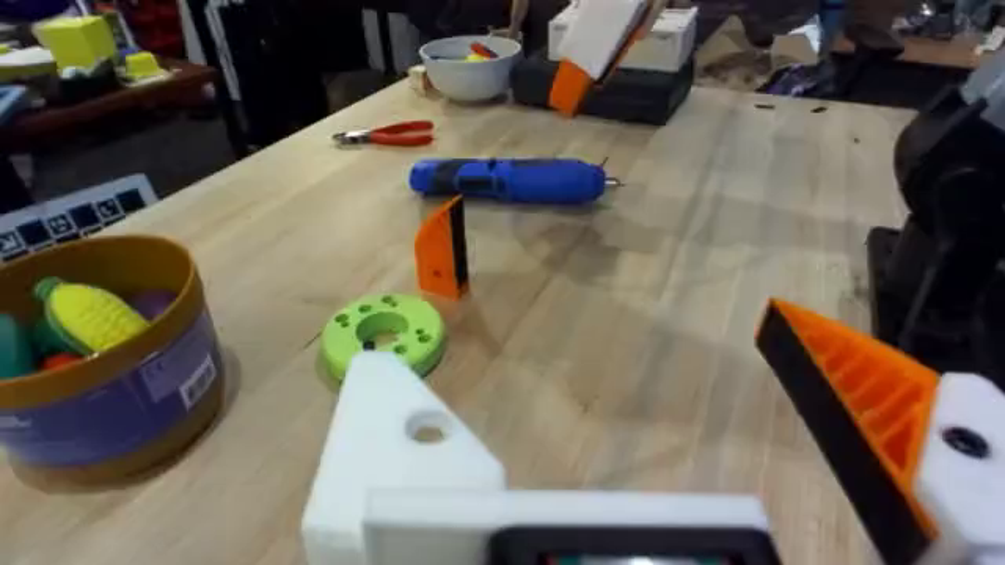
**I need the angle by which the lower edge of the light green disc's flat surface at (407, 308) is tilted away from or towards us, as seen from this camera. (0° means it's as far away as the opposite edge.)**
52° towards us

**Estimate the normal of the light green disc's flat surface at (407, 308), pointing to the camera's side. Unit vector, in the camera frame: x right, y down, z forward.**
[-0.02, -0.81, -0.59]

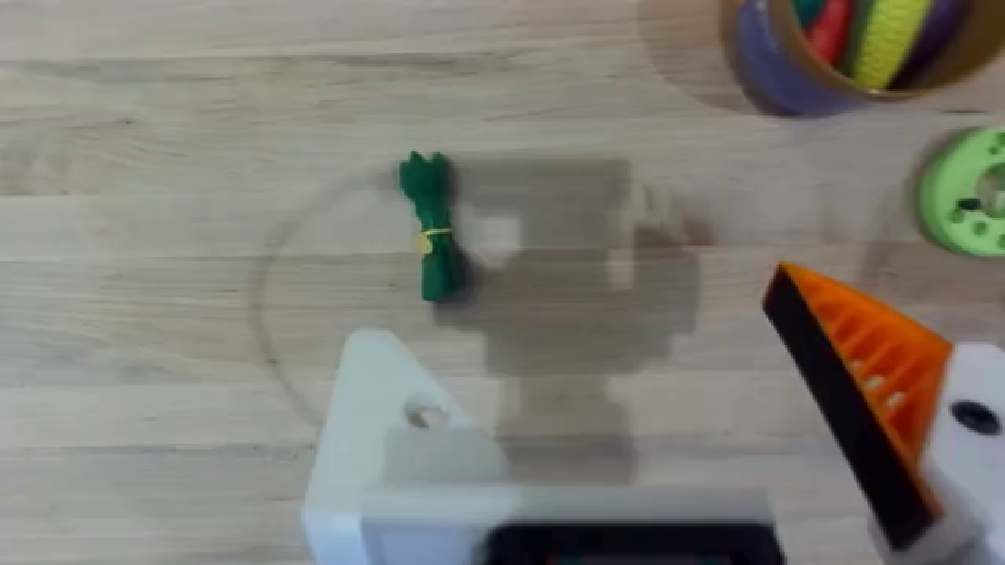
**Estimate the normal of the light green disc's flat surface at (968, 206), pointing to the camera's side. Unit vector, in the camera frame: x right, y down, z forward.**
[0.02, -0.07, -1.00]

